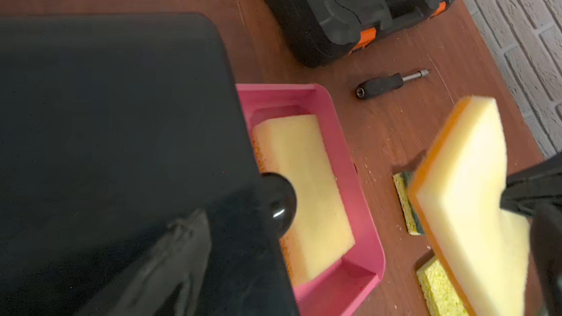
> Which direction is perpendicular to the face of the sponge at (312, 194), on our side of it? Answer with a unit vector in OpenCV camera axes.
[0.66, -0.27, -0.70]
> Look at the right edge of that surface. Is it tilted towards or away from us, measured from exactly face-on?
away from us
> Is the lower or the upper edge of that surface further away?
the upper edge
